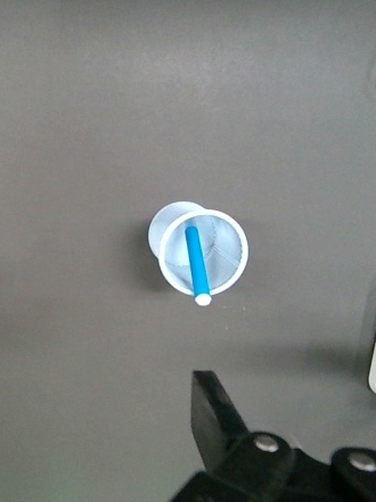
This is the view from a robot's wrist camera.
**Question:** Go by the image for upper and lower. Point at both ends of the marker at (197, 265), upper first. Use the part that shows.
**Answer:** (190, 225) and (204, 305)

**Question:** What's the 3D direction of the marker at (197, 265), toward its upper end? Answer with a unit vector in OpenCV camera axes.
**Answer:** (-0.12, -0.79, 0.61)

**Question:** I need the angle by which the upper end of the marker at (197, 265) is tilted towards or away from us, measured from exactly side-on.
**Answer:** 36° away

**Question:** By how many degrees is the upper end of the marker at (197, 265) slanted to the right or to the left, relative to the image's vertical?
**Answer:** 10° left

